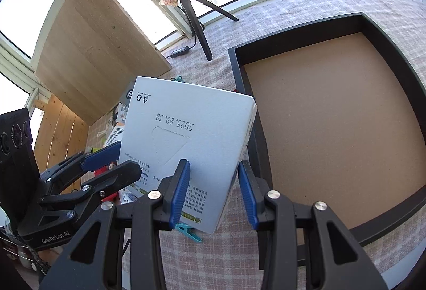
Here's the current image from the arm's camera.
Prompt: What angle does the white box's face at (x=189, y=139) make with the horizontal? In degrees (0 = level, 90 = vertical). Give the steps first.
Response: Normal (right, down, forward): (-0.34, 0.08, -0.94)
Up: (-0.47, -0.28, -0.84)
Result: 22°

